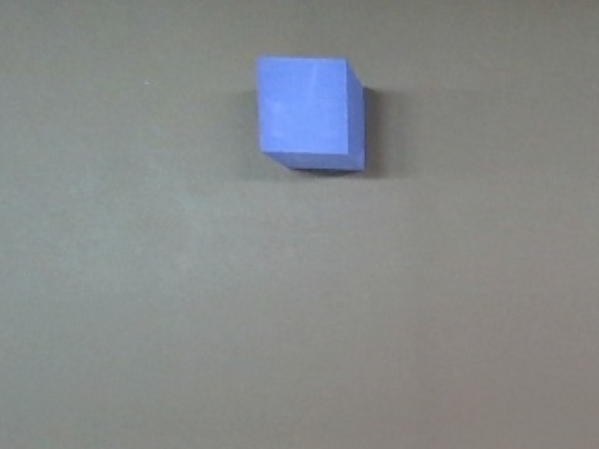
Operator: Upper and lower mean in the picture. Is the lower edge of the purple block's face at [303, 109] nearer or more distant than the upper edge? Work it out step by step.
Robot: Normal (right, down, forward): [-0.26, -0.09, -0.96]
Result: Nearer.
